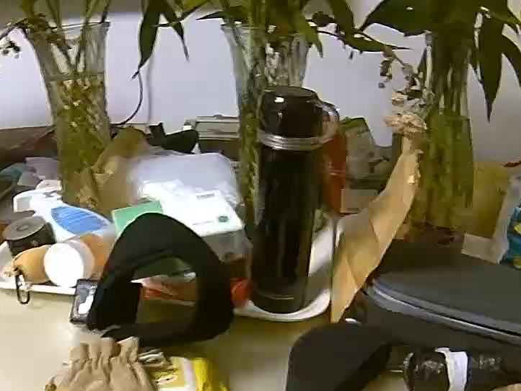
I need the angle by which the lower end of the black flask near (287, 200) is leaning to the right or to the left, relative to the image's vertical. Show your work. Ends: lower (274, 315); upper (296, 86)
Result: Left by 6 deg
